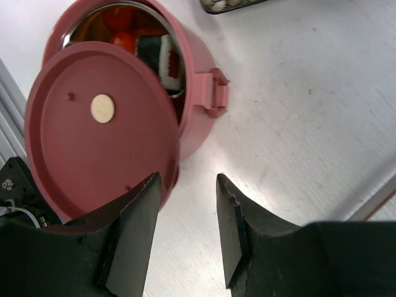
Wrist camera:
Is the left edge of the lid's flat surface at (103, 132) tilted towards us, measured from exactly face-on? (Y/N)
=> N
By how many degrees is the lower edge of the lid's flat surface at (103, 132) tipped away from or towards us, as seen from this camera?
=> 3° away
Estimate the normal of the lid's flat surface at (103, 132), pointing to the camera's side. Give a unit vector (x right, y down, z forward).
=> (-0.38, 0.09, -0.92)
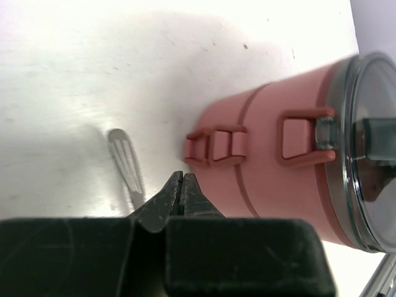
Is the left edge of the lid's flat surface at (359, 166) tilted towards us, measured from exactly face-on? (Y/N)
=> Y
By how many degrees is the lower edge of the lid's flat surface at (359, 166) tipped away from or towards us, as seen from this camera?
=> 5° towards
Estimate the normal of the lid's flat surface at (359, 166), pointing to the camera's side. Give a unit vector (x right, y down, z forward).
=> (0.58, -0.07, -0.81)
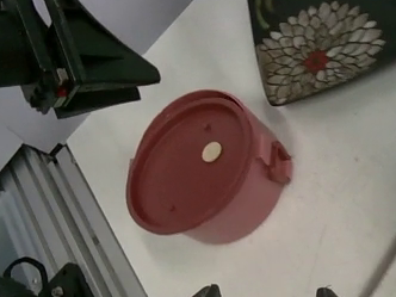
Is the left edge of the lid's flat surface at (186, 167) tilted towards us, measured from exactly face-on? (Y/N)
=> N
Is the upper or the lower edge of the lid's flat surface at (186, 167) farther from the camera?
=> Upper
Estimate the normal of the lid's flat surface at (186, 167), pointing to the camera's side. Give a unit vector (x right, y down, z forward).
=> (-0.58, -0.50, -0.65)
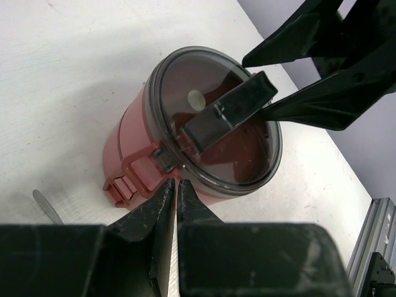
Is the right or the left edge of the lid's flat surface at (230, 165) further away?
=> Right
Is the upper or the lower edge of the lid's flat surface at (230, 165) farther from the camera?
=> Upper
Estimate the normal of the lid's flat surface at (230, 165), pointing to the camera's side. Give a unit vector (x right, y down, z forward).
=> (0.54, -0.38, -0.75)
